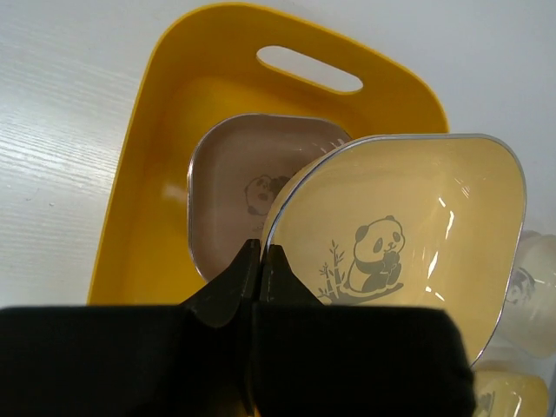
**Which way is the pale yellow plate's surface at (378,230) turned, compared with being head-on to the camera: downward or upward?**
downward

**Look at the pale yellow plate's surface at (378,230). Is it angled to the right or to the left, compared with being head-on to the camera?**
to the right

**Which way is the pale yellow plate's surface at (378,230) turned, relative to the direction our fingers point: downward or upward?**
upward

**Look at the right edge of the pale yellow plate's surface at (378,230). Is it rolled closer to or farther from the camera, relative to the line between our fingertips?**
farther from the camera

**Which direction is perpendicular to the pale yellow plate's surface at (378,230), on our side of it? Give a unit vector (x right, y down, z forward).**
[0.29, 0.24, -0.93]

